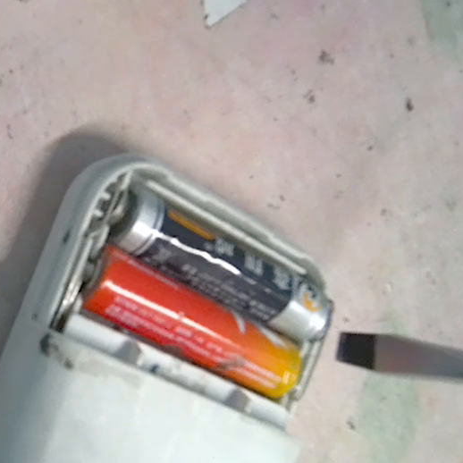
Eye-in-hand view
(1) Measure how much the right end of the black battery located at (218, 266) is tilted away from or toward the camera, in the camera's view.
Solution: 34° away
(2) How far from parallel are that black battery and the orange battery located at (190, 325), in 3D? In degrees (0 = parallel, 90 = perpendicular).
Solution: 2°
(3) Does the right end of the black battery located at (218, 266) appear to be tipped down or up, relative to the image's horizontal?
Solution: down
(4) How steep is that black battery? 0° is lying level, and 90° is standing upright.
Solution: 2°
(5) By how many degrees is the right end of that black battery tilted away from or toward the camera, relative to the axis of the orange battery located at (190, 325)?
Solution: 2° toward
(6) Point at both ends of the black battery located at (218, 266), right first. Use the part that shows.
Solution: (328, 326) and (119, 213)
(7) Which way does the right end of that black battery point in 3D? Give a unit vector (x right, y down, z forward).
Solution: x=0.73, y=0.42, z=0.54
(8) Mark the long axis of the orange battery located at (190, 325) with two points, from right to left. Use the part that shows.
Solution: (298, 380) and (93, 275)
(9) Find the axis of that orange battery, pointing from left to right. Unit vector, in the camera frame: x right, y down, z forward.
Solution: x=0.71, y=0.42, z=0.56
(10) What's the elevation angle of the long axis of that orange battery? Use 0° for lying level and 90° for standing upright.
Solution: 1°
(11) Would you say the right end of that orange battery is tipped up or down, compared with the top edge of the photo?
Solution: down
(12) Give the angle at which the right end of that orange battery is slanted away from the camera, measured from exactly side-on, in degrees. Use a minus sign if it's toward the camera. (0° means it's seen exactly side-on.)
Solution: 36
